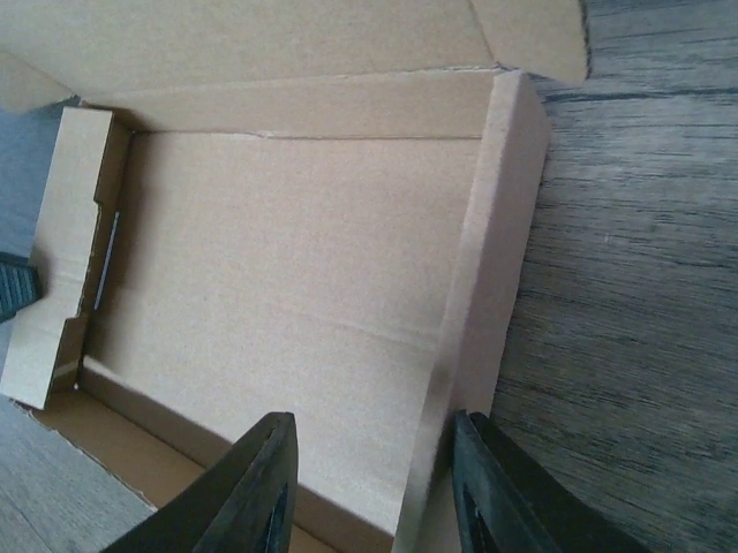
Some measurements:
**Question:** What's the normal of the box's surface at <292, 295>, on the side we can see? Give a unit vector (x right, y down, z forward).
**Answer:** x=-0.51, y=-0.12, z=-0.86

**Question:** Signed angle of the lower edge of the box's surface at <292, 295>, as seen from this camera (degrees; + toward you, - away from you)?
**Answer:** 6

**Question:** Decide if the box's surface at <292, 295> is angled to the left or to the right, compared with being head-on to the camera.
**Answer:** Left.

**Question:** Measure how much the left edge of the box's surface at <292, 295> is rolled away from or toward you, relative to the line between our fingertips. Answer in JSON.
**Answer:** {"direction": "away", "degrees": 30}

